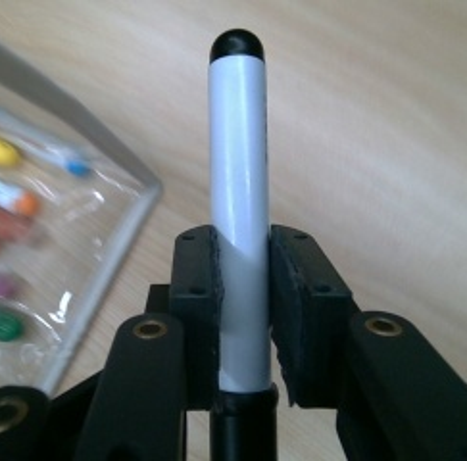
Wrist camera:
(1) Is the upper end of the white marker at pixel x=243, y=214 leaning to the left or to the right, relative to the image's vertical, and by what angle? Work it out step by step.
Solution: Ends: upper x=239, y=31; lower x=247, y=392
Result: left by 1 degree
